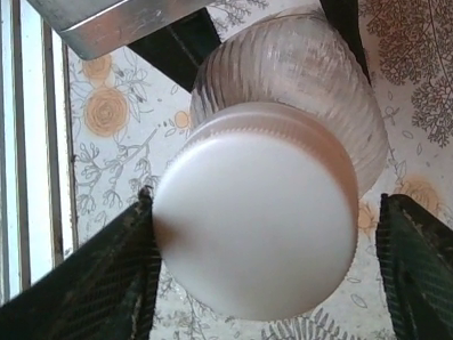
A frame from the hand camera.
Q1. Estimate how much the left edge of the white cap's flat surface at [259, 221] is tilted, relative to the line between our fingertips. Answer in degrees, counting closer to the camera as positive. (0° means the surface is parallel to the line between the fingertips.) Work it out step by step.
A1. Normal (right, down, forward): (-0.21, 0.38, -0.90)
Line between the fingertips: (1.00, 0.00, -0.10)
Result: -7

